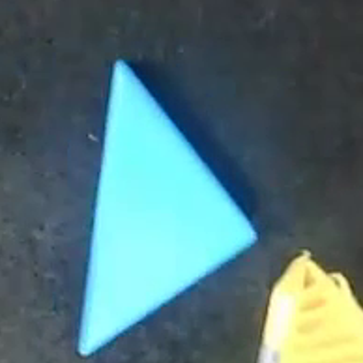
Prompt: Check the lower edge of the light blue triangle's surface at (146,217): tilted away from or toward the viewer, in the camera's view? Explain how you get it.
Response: Normal (right, down, forward): (-0.06, 0.20, -0.98)
Result: away

